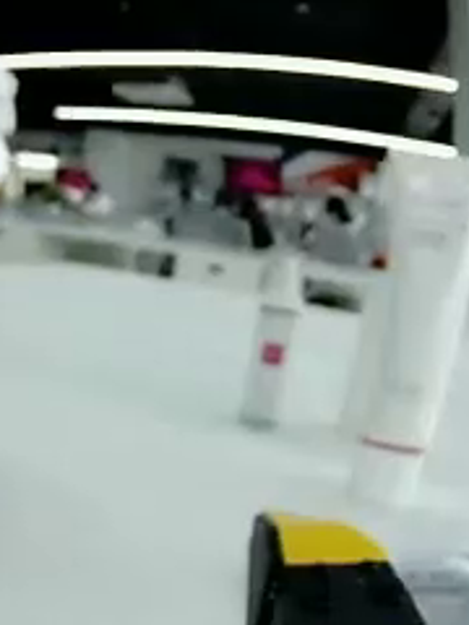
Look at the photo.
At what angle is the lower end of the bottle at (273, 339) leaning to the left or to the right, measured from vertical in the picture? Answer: left by 10°
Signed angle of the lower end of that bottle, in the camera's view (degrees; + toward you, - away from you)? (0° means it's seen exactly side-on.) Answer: -5
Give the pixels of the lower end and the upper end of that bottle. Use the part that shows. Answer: (256, 426) and (286, 250)
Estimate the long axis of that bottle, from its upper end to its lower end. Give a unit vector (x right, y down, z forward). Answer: (-0.16, 0.99, 0.04)
